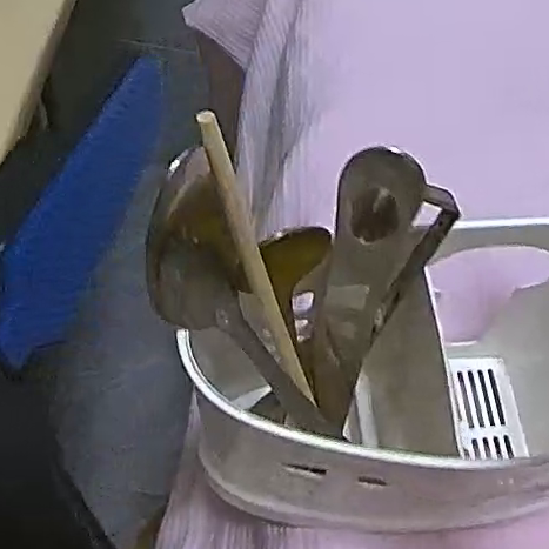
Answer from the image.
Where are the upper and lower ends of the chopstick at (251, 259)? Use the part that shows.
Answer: (205, 110) and (307, 403)
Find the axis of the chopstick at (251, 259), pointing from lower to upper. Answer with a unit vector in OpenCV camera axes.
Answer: x=-0.19, y=-0.64, z=-0.74
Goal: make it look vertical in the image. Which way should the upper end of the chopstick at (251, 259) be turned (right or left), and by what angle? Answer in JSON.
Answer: {"turn": "right", "degrees": 19}
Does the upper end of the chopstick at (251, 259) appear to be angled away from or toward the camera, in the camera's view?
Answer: Toward.
